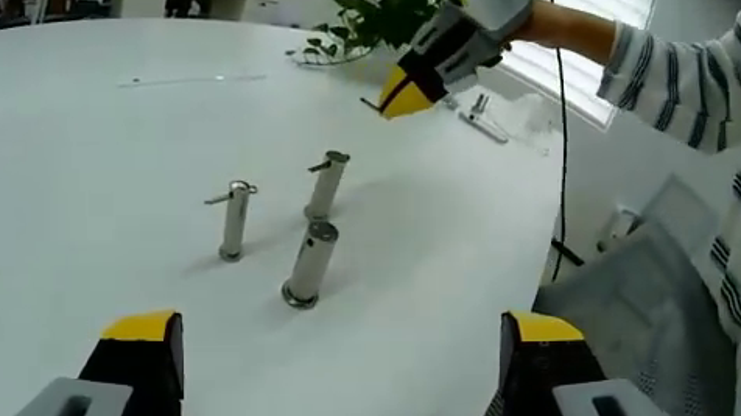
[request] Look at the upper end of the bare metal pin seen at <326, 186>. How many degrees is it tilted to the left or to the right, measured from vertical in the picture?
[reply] right by 18°
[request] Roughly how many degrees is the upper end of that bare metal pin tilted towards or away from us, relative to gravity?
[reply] towards by 1°
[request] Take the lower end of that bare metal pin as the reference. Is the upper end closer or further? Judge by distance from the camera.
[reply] closer
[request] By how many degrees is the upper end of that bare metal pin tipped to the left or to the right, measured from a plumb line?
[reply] left by 2°
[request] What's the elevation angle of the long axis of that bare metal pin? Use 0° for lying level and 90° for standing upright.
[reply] 88°
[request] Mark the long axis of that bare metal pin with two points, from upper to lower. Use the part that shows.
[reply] <337, 151> and <315, 221>
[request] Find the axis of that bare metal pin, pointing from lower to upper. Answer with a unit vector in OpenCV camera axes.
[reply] (0.33, -0.77, -0.55)
